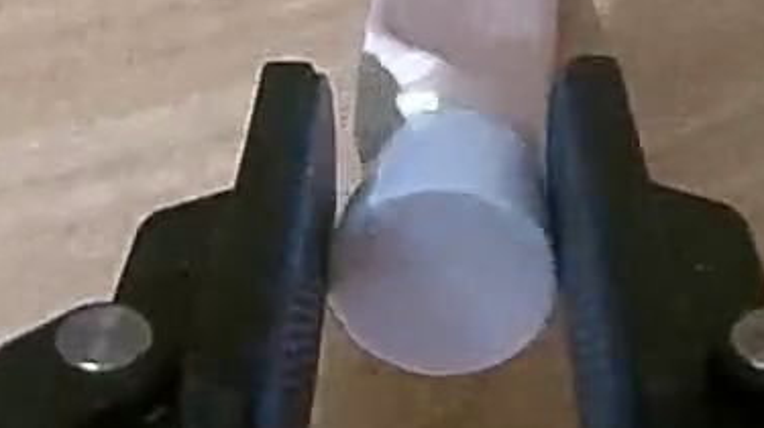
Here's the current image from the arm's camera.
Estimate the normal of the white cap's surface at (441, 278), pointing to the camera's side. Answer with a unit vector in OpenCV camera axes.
x=-0.04, y=0.56, z=-0.83
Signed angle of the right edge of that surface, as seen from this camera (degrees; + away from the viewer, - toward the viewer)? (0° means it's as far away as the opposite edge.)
0
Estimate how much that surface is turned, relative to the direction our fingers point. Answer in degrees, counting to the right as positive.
0
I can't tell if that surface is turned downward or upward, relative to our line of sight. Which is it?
down
